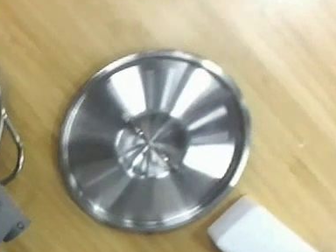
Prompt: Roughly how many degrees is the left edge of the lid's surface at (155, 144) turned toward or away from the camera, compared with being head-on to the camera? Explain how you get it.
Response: Normal (right, down, forward): x=0.14, y=0.12, z=-0.98
Result: 7° toward the camera

